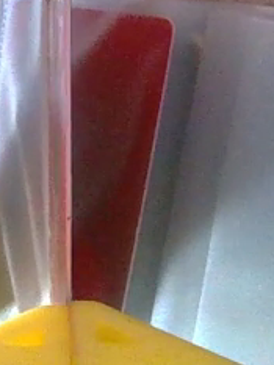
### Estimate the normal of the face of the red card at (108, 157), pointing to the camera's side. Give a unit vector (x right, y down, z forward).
x=-0.54, y=-0.02, z=-0.84

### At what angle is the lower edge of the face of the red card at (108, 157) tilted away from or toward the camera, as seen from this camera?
3° toward

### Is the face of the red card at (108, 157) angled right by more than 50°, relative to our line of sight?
no

